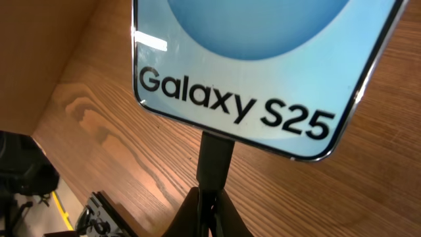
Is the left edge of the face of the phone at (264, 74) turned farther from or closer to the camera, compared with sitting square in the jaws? farther from the camera
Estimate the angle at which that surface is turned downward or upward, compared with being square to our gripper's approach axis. 10 degrees upward
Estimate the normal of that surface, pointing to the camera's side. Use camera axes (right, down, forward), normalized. x=-0.36, y=0.24, z=-0.90
